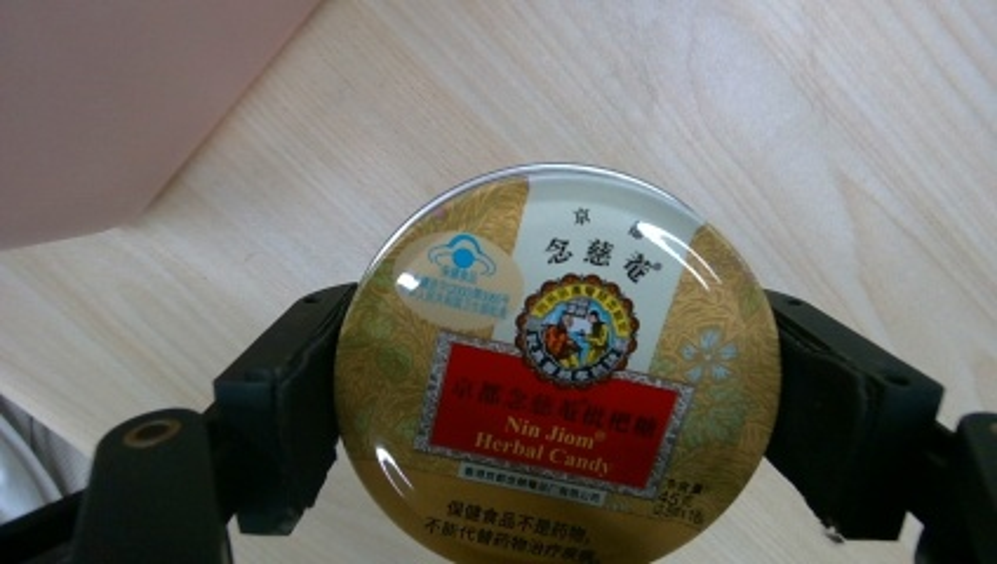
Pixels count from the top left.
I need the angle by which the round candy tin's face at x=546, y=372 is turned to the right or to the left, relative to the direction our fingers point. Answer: to the left by 1 deg
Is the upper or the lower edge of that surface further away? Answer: the lower edge
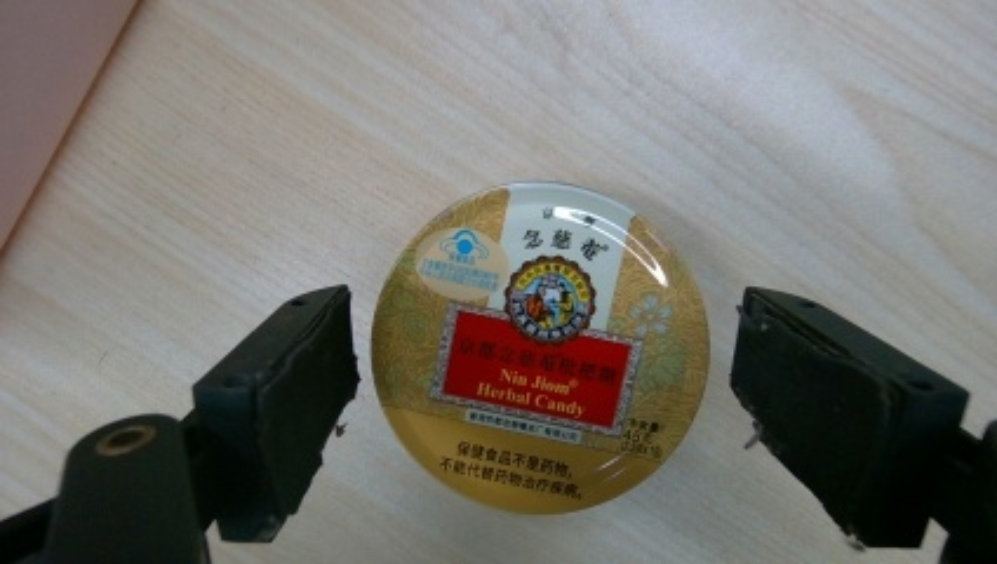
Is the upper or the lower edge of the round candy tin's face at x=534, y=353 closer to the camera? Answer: the upper edge
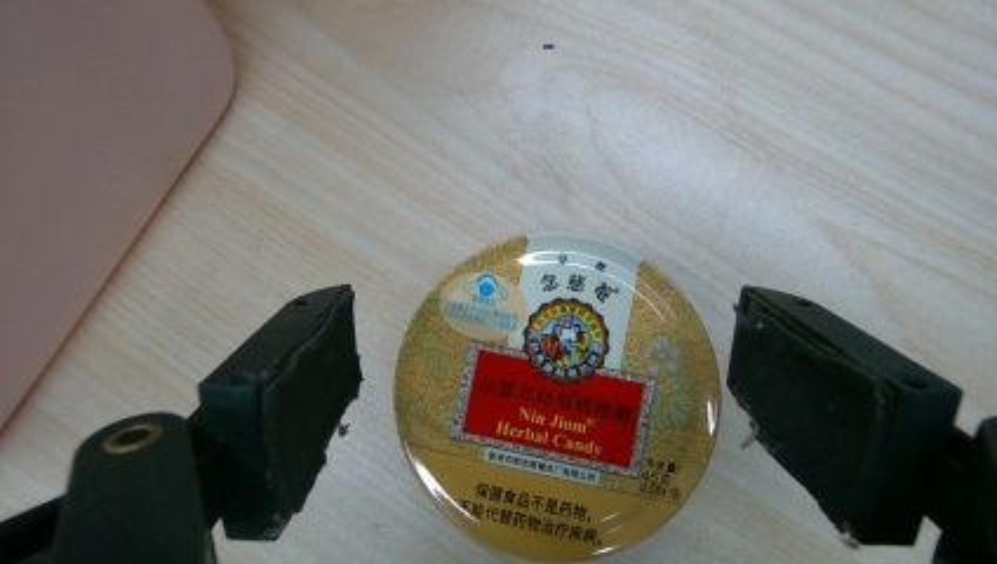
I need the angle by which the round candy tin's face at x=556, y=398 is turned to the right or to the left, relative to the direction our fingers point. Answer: to the left by 5 deg
